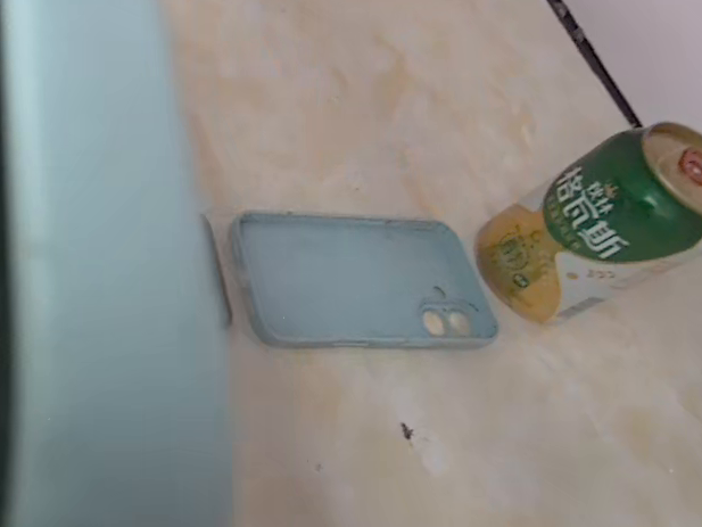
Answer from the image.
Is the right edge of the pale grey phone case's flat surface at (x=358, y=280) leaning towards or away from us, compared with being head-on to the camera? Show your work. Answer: Normal (right, down, forward): x=0.55, y=-0.45, z=-0.71
Result: away
